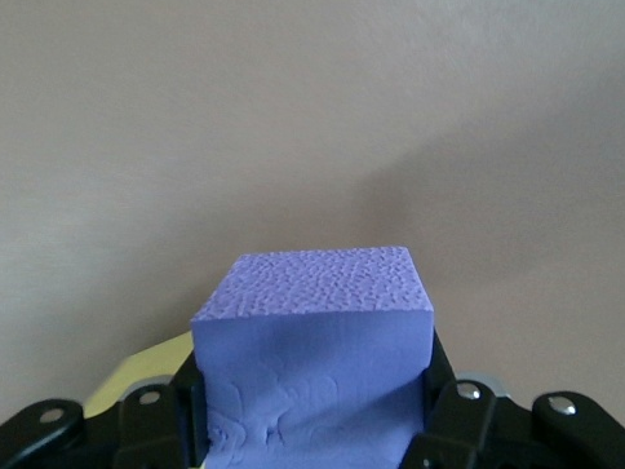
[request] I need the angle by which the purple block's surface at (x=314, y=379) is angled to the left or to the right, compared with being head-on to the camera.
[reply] To the left by 3 degrees
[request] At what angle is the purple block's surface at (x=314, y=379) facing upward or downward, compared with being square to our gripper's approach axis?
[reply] Downward by 1 degree
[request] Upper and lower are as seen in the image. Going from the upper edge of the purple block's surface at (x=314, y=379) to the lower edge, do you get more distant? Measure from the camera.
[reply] Yes
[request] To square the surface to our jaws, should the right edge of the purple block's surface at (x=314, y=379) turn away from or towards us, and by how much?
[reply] Turn it towards us by 1 degree
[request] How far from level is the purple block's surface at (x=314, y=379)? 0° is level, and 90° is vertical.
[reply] 3 degrees
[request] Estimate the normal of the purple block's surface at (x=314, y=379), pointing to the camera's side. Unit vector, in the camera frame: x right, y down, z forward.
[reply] (-0.05, 0.28, -0.96)
